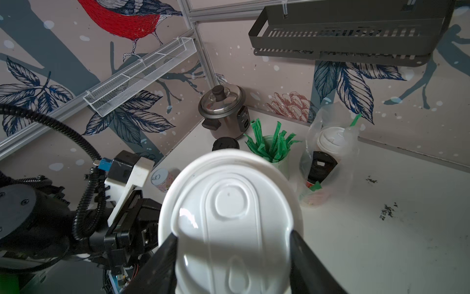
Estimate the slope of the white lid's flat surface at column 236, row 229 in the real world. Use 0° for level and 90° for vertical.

36°

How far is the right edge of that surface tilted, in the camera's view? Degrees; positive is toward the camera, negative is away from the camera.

-3

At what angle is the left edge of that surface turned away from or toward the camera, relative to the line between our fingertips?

2° toward

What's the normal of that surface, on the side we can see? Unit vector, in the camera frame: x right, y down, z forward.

x=0.04, y=-0.14, z=-0.99

